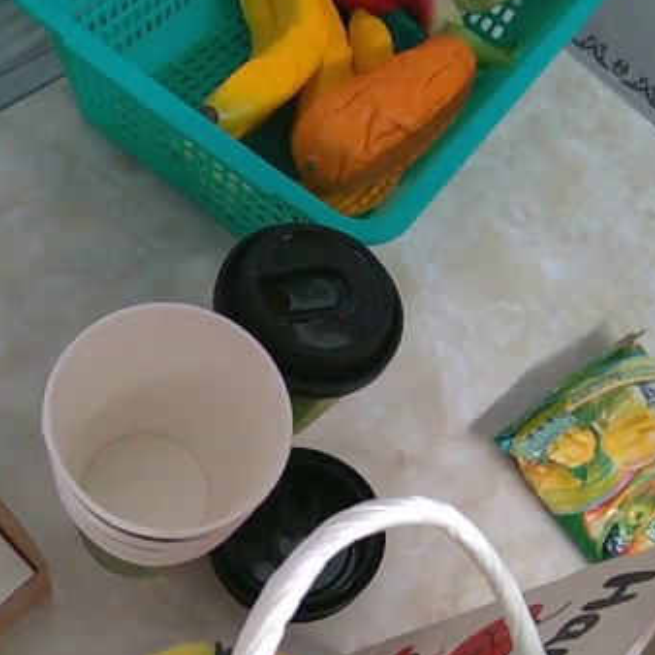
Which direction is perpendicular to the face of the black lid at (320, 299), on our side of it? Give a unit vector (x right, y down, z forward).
x=0.30, y=-0.45, z=-0.84
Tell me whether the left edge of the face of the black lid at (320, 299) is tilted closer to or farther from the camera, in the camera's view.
Closer to the camera.
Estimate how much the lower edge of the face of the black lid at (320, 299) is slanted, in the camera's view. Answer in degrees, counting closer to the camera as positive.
30
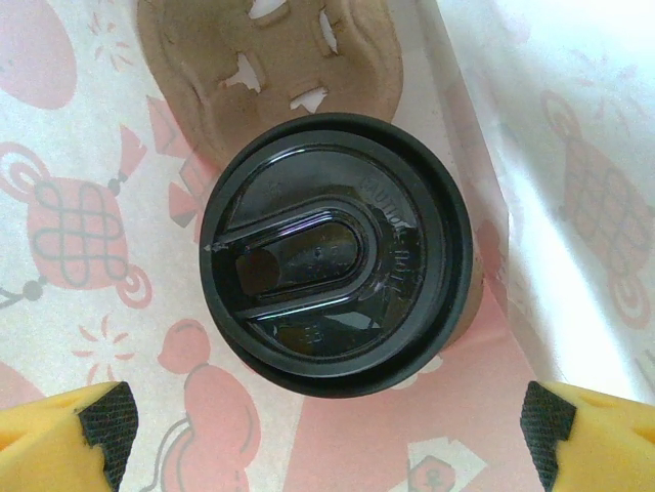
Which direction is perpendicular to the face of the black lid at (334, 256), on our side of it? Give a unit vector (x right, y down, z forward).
x=-0.16, y=-0.08, z=-0.98
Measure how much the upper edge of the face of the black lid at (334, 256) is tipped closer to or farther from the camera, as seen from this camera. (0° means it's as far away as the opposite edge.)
Farther from the camera by 3 degrees.
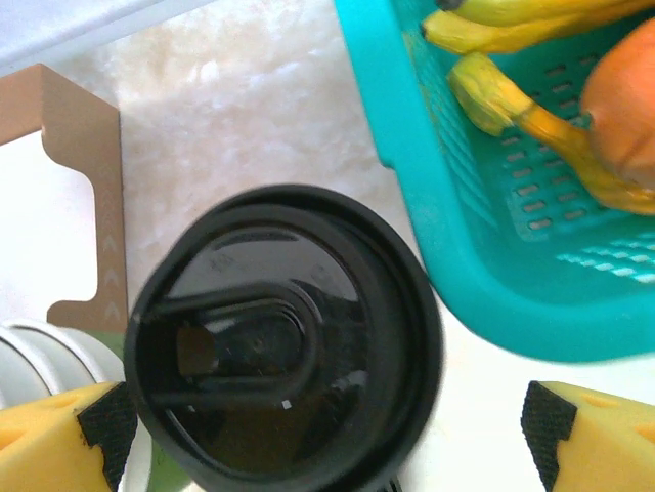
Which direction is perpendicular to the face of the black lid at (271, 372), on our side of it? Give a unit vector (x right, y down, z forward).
x=-0.31, y=-0.17, z=-0.94
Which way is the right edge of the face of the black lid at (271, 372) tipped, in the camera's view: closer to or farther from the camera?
Closer to the camera.
